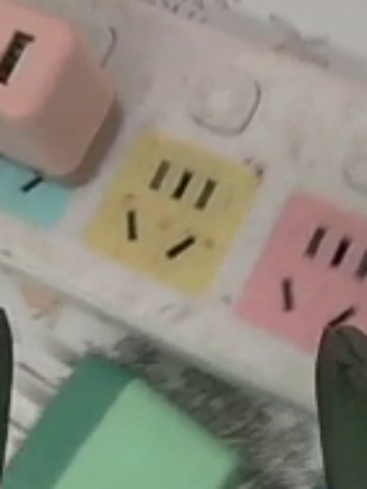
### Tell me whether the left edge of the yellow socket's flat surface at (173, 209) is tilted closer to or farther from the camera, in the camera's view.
Farther.

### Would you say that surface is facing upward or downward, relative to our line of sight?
Up.

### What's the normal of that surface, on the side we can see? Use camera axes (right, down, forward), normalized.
x=-0.18, y=-0.27, z=-0.95

